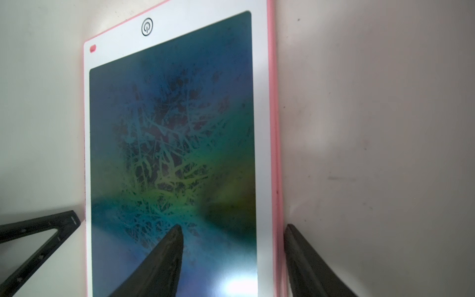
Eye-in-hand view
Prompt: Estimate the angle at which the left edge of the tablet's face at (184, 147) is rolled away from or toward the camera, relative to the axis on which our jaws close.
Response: Away by 20°.

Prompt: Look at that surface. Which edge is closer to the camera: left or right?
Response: Right.

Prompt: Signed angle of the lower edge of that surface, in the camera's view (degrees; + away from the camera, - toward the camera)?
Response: 4

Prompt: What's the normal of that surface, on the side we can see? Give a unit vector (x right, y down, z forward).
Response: x=-0.33, y=0.06, z=-0.94

